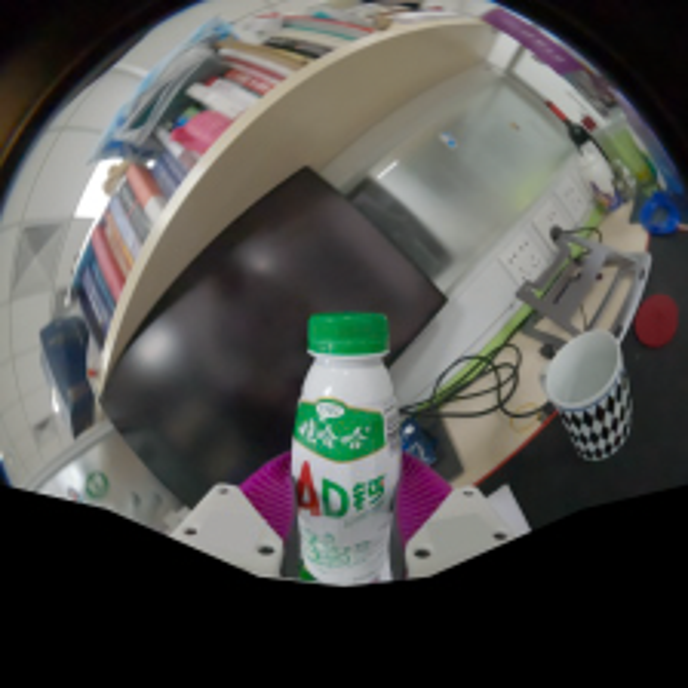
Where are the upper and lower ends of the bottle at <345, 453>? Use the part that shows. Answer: <346, 313> and <344, 585>
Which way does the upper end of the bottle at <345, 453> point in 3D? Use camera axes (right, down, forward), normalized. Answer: [0.01, -1.00, 0.01]
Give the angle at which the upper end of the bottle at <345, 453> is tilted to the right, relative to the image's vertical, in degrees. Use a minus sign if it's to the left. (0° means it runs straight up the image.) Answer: 0
